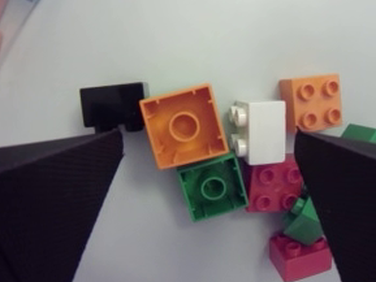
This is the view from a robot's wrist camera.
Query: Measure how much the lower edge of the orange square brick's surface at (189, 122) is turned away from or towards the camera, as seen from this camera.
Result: 11° away
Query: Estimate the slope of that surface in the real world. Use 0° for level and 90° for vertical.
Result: 5°
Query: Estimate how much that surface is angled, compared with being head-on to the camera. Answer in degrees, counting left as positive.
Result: 0
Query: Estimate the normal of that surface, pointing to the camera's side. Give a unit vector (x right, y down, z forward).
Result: x=-0.01, y=0.25, z=-0.97
